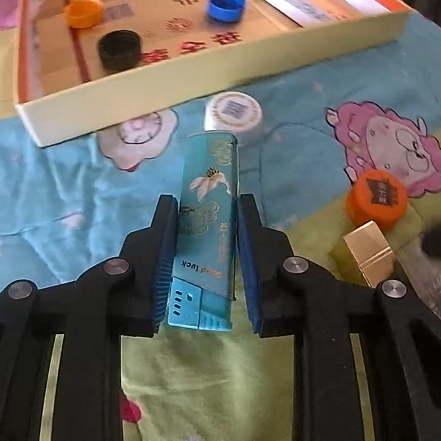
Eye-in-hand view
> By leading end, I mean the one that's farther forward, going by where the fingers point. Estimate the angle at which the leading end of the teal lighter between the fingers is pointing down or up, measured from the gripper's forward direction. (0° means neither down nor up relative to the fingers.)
up by 41°
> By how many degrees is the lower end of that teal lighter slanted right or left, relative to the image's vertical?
left by 4°
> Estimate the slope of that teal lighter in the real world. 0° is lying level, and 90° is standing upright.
8°
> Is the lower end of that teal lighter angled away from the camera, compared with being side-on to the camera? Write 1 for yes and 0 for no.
0
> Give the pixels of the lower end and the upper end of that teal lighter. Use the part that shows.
[200, 329] and [215, 131]
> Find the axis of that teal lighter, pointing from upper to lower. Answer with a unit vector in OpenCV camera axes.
[-0.06, 0.96, -0.28]
